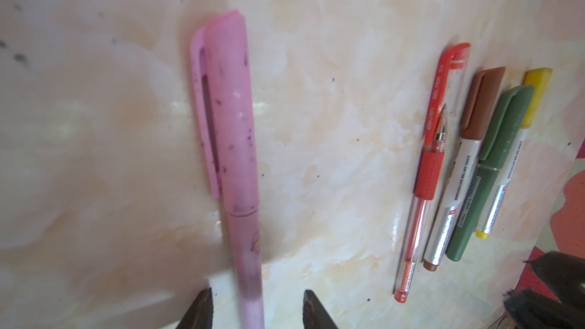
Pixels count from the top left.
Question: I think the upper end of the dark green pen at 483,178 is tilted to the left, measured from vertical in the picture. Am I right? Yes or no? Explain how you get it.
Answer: Ends: upper 520,85; lower 451,259
Result: No.

